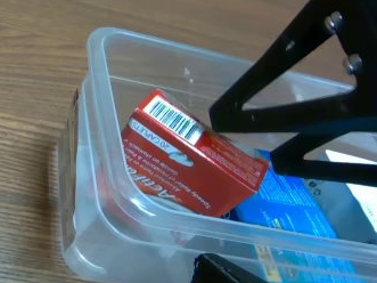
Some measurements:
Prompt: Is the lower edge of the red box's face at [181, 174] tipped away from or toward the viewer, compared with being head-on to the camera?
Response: Away from the viewer.

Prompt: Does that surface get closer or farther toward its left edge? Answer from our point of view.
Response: Farther.

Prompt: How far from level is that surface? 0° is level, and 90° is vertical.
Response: 88°.

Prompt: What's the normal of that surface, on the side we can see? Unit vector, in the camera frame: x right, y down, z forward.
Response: (-0.21, 0.54, -0.82)

